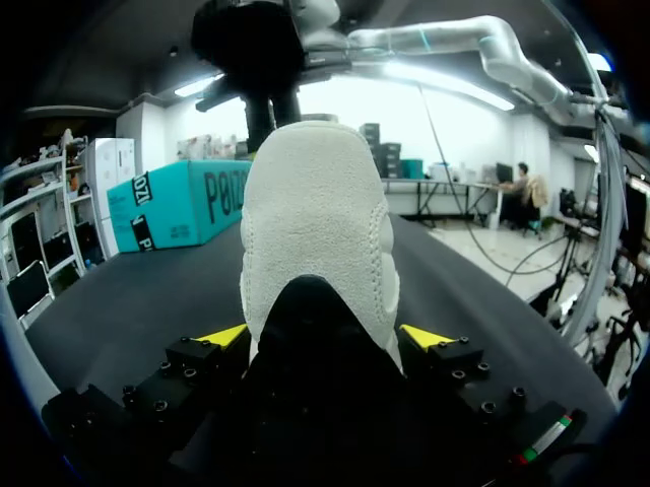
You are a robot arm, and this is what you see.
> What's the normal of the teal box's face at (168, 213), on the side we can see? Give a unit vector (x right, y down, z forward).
x=0.05, y=0.35, z=-0.94
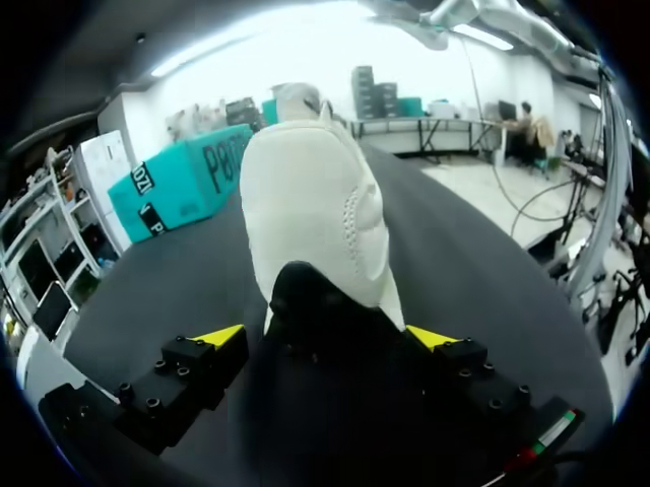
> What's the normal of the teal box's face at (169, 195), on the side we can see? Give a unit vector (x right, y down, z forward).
x=0.06, y=0.58, z=-0.81
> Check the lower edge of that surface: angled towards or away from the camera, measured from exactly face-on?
Away
